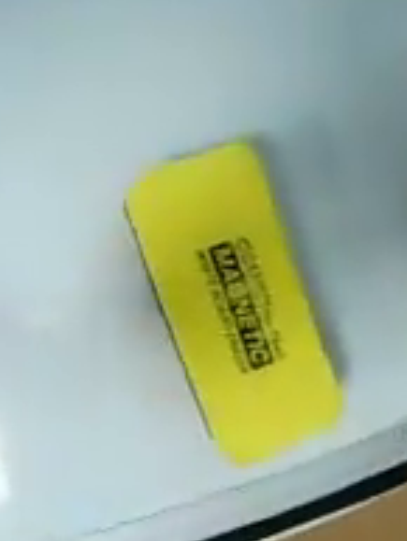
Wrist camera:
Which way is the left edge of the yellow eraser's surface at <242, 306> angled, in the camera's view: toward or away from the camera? Toward the camera.
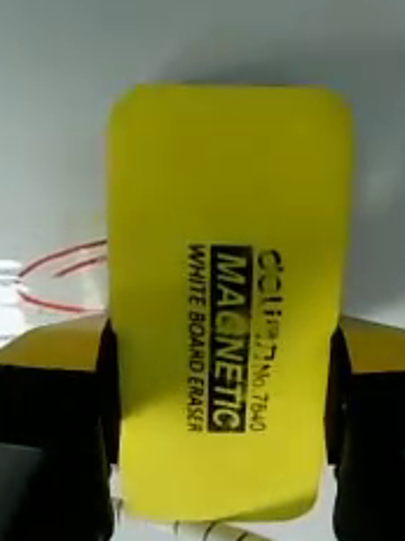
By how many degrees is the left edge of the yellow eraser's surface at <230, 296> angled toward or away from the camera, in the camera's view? Toward the camera by 3°.
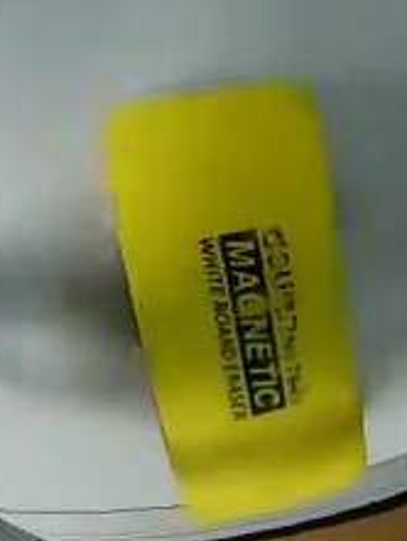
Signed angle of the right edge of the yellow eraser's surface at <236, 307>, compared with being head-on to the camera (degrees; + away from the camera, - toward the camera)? 10
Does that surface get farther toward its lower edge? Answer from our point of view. Yes.
